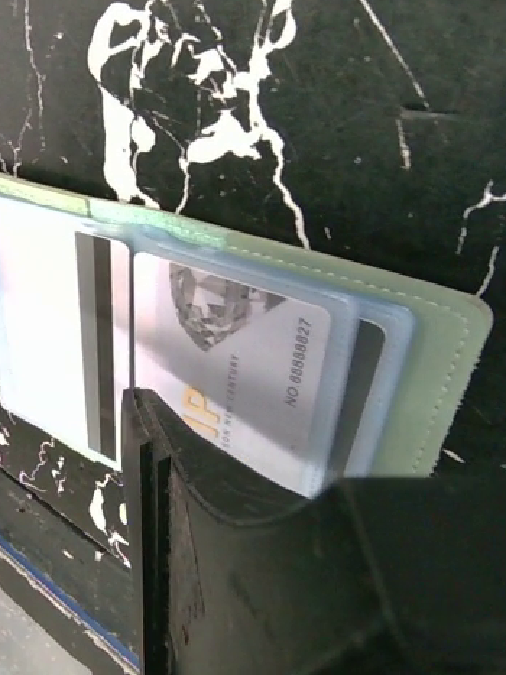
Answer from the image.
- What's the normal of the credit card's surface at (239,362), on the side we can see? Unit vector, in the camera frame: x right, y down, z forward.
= [-0.47, 0.43, -0.77]
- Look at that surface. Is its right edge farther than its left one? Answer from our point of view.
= No.
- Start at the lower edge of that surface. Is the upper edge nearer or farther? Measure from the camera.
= Nearer.
